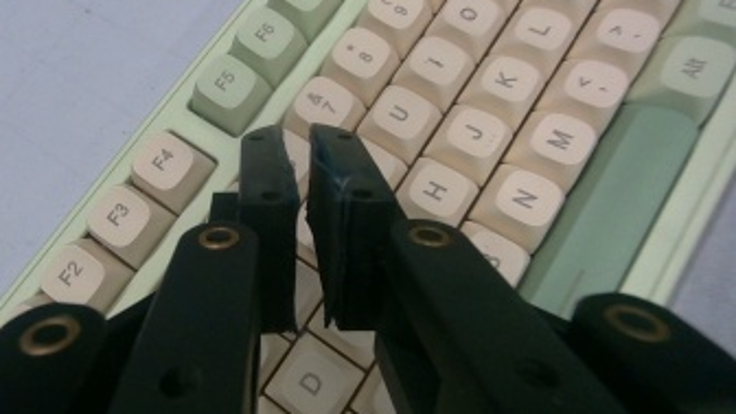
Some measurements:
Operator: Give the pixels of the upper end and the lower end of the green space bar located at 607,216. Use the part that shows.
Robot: 672,110 and 549,311
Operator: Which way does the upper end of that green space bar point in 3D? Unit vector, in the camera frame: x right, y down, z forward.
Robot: [0.56, -0.77, 0.29]
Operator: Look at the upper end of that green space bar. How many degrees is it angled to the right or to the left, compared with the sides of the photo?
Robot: 31 degrees right
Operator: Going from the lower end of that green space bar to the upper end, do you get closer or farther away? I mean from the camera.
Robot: Farther away
